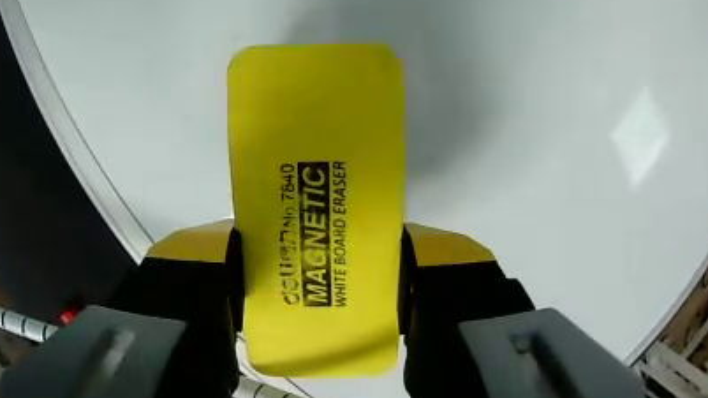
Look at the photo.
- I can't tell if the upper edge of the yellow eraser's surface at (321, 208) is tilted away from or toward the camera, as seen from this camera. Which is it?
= Toward
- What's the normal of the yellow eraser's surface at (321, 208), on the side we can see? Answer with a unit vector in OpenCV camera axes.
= [0.09, 0.23, -0.97]
